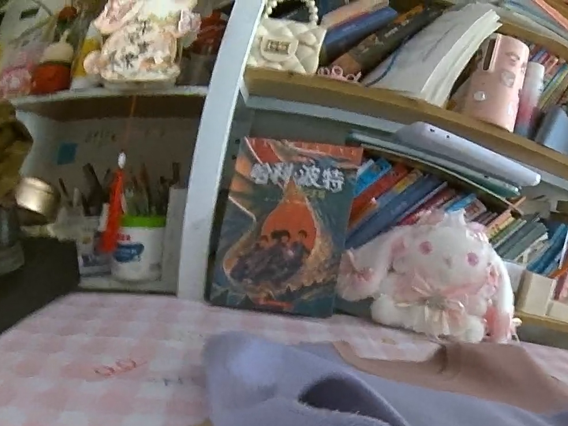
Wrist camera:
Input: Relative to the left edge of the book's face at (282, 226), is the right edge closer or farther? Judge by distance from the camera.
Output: closer
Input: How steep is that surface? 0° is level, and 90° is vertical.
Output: 75 degrees
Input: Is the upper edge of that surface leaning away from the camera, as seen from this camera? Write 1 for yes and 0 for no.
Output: 1
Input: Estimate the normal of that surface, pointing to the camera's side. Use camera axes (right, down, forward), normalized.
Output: [-0.17, -0.25, -0.95]
